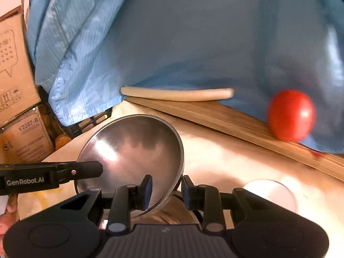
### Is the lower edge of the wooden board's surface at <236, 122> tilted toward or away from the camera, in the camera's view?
Toward

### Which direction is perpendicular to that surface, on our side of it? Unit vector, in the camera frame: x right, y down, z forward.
x=-0.19, y=-0.72, z=-0.66

